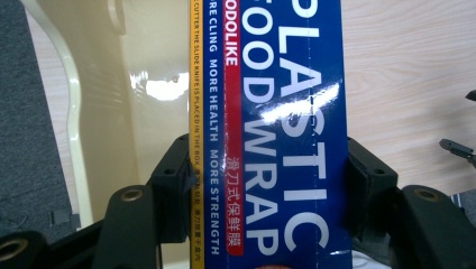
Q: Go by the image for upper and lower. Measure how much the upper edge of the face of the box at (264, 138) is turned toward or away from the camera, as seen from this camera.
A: Away by 4 deg
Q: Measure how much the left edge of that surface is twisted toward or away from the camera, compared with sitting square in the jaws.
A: Toward by 4 deg
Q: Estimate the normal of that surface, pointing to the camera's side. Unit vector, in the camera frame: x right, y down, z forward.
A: [0.06, -0.09, -0.99]
